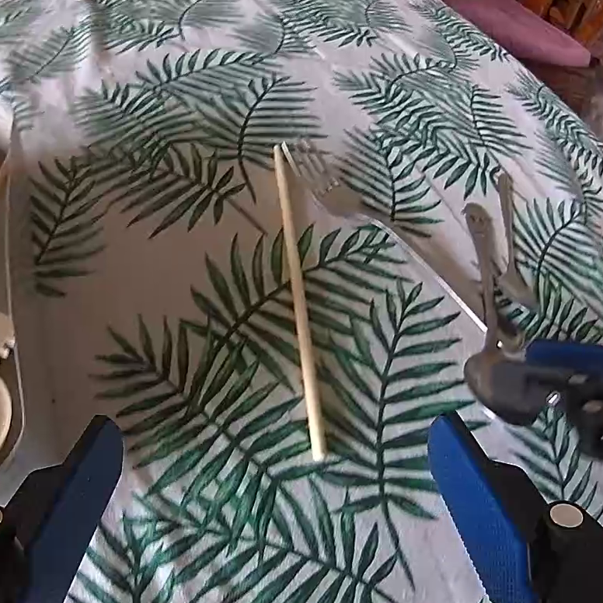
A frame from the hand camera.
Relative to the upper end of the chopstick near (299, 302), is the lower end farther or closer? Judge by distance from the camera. Closer.
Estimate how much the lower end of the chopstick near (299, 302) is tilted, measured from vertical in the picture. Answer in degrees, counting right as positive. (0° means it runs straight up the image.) 8
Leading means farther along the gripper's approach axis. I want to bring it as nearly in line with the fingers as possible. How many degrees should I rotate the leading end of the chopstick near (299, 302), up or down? Turn it down by 40 degrees.
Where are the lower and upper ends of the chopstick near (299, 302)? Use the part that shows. (319, 461) and (277, 144)
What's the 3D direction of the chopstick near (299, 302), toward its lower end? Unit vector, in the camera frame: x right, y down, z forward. x=0.11, y=0.83, z=-0.55
